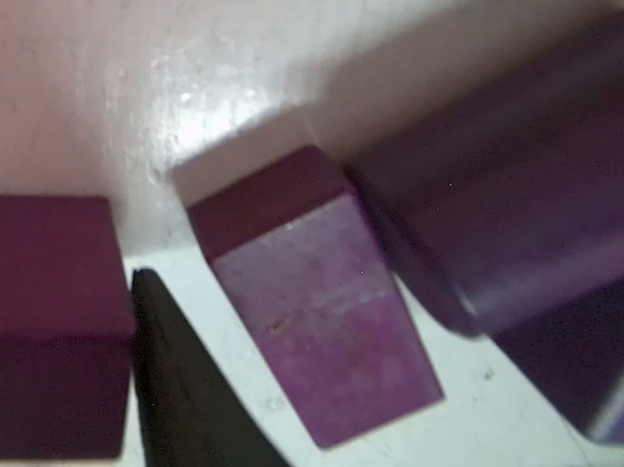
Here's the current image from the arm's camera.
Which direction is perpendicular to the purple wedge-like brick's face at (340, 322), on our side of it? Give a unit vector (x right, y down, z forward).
(0.41, 0.63, -0.67)
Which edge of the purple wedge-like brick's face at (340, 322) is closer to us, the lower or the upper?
Upper.
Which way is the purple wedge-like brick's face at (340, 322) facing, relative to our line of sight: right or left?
Right.
